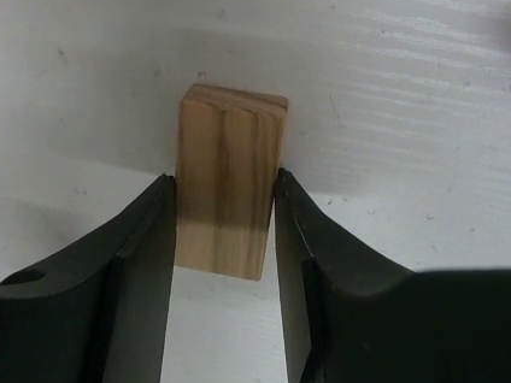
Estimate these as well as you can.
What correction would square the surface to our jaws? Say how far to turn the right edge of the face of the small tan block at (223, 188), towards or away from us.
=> turn it 9° away from us
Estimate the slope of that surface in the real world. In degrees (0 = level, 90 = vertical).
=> 3°
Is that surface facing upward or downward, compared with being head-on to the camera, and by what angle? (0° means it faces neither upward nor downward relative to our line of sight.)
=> 30° downward
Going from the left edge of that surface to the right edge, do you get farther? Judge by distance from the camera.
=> no
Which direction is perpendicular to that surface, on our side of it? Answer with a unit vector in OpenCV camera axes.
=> [-0.14, 0.49, -0.86]
